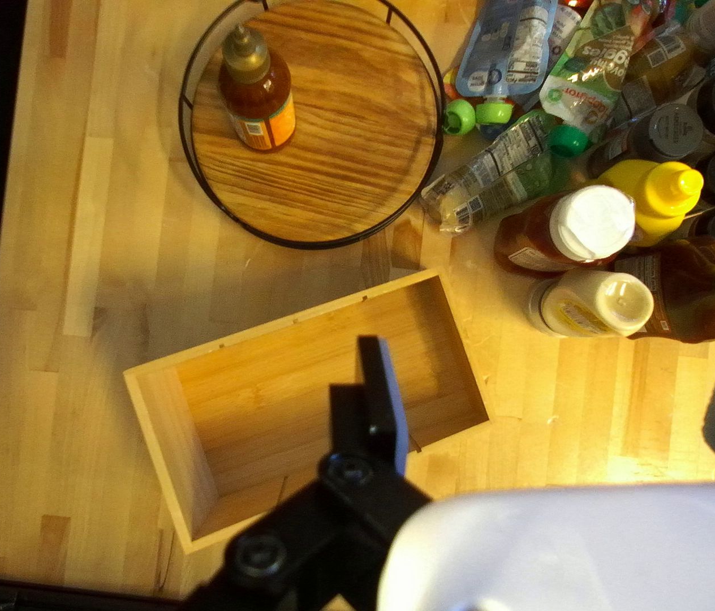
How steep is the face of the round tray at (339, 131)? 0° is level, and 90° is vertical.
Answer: 1°.
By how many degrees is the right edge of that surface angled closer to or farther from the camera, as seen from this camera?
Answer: Farther from the camera by 1°.
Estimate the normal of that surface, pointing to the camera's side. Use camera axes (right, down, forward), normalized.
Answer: x=0.04, y=-0.03, z=-1.00
